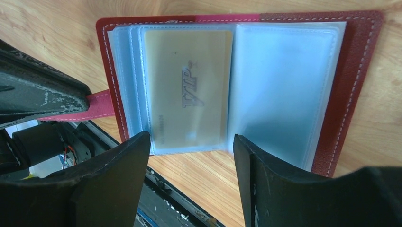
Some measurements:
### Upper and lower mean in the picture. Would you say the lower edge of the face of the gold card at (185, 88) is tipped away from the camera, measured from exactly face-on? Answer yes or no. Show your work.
Normal (right, down, forward): [0.19, 0.43, -0.88]
Result: Yes.

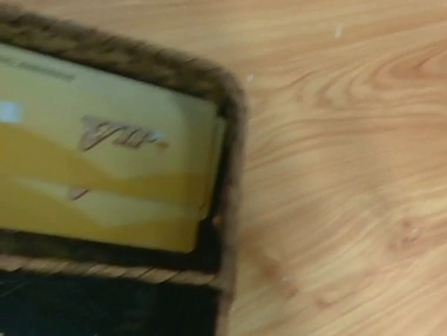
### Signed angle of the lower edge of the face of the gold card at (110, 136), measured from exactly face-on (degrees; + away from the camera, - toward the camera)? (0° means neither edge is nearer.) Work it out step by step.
Normal (right, down, forward): [0.08, -0.16, -0.98]
Result: -11

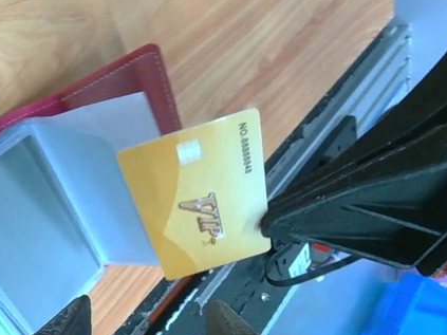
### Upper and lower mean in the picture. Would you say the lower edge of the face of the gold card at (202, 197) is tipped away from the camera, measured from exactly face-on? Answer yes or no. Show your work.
Normal (right, down, forward): [0.25, 0.57, -0.79]
Result: Yes.

